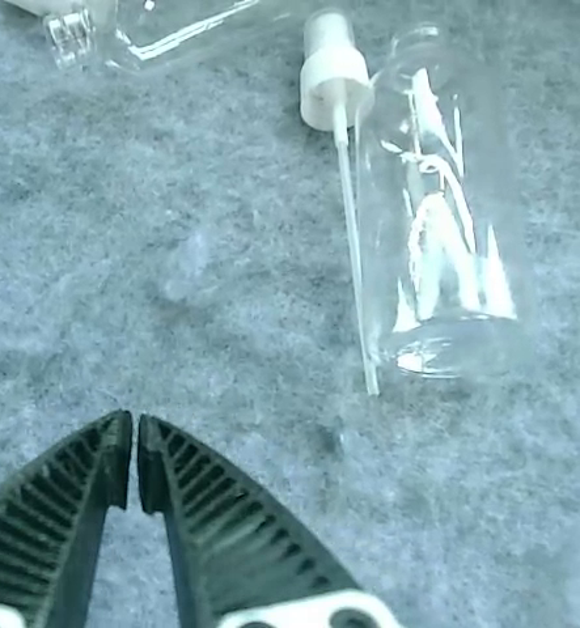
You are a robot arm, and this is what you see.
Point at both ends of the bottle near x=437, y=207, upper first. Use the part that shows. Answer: x=417, y=26 and x=456, y=377
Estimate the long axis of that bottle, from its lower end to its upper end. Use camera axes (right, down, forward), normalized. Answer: x=0.01, y=-0.91, z=0.42
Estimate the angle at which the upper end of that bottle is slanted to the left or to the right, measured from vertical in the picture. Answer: 6° to the left.
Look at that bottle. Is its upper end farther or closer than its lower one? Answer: Farther.
